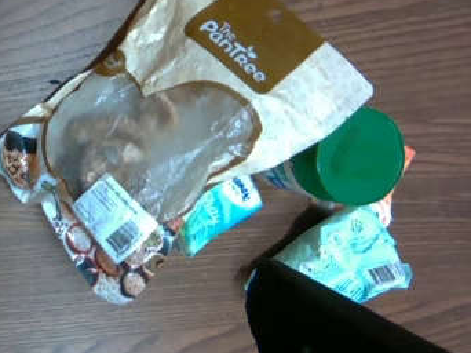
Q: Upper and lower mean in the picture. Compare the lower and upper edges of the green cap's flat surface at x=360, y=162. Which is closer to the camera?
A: The upper edge.
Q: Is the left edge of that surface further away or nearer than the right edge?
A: Nearer.
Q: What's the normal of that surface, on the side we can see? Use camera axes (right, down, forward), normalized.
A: (0.51, 0.15, -0.85)
